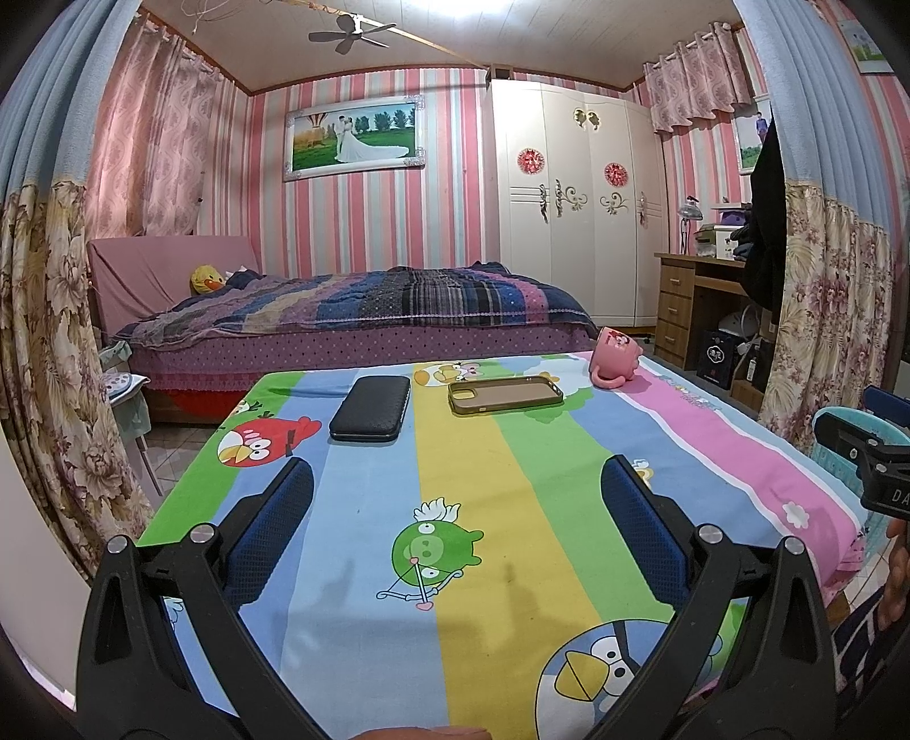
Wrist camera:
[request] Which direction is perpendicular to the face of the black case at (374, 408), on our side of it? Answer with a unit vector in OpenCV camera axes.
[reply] (0.02, -0.92, -0.38)
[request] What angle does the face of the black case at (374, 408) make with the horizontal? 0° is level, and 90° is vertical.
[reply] 3°.
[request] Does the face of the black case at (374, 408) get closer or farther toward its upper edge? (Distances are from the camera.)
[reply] Farther.
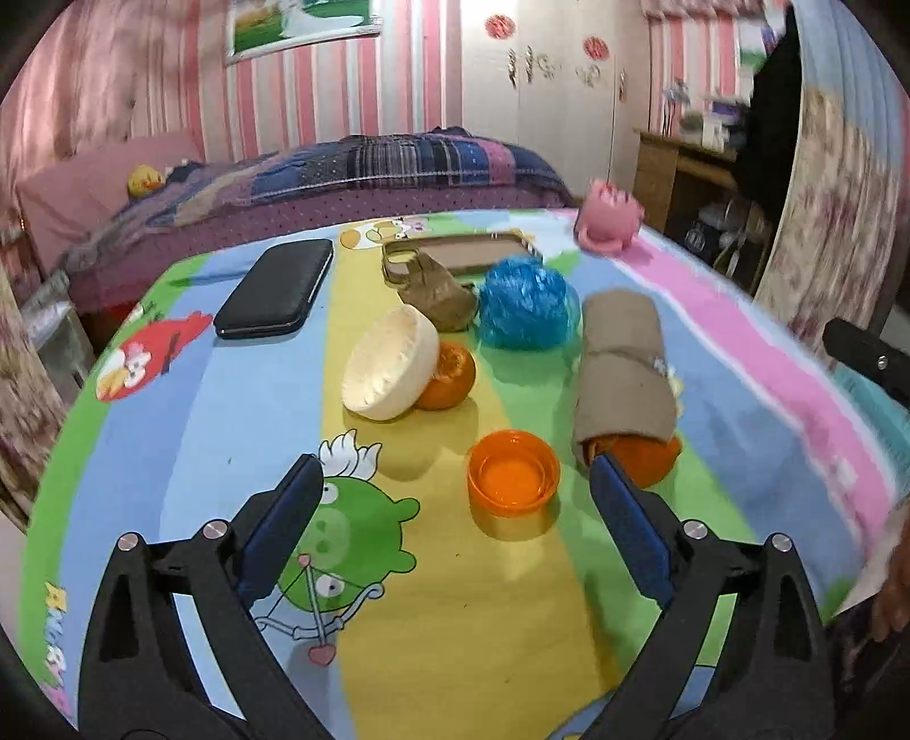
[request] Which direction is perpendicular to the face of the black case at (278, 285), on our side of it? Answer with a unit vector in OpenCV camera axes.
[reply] (0.05, -0.72, -0.69)
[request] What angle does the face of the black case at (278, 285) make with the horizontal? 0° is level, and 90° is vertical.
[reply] 3°.
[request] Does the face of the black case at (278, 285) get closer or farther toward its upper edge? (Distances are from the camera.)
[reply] Farther.
